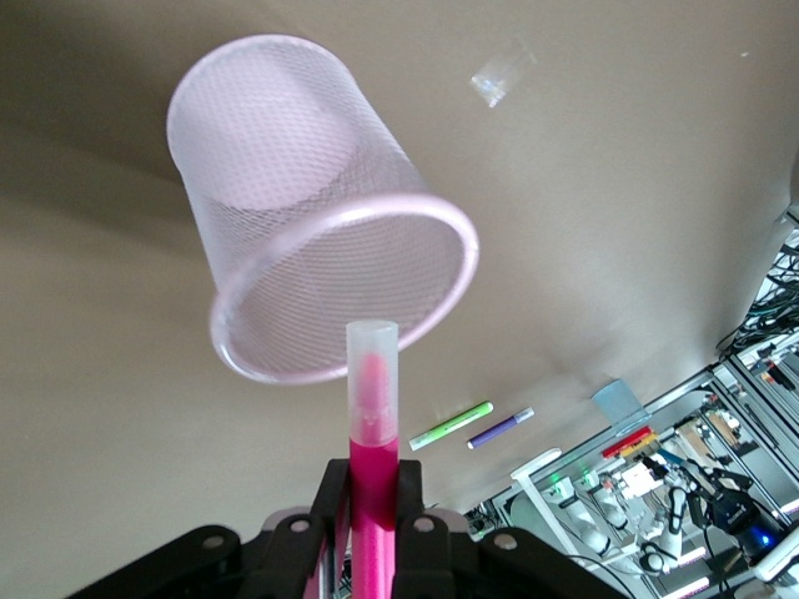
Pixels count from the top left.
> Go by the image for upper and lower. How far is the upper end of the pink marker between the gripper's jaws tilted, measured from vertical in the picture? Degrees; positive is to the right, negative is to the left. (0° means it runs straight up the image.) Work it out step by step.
Ends: upper [374, 321]; lower [374, 598]
Result: 0
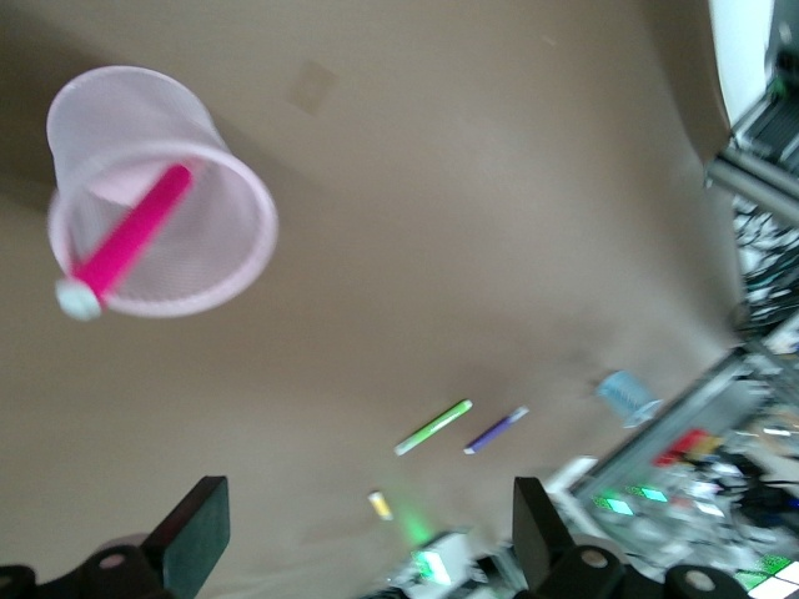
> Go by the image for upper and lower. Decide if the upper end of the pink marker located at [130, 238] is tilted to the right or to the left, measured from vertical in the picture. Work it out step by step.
Ends: upper [187, 167]; lower [68, 314]
Result: To the right.
